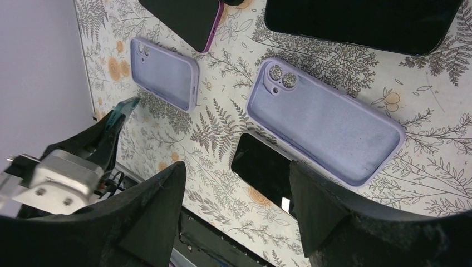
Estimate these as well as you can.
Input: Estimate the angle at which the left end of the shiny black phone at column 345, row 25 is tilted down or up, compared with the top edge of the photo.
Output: 5° up
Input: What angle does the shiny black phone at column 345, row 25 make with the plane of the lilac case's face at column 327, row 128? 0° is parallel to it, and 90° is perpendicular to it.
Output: 0°
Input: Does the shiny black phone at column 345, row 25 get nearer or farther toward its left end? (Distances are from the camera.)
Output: farther
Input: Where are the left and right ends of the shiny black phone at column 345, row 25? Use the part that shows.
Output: column 264, row 18 and column 446, row 34
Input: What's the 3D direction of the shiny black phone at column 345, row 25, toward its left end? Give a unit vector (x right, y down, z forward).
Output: x=-0.79, y=-0.32, z=0.52
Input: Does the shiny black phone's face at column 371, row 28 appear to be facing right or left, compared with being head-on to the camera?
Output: left
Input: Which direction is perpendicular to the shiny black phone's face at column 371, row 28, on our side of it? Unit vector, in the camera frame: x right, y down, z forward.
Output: x=-0.60, y=0.27, z=-0.75
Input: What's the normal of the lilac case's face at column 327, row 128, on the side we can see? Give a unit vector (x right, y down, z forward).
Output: x=-0.61, y=0.30, z=-0.74
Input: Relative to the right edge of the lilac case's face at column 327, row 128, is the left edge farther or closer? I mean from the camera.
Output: farther
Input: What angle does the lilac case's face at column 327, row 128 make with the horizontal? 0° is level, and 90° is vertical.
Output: 1°
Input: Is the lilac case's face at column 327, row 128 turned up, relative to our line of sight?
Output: no
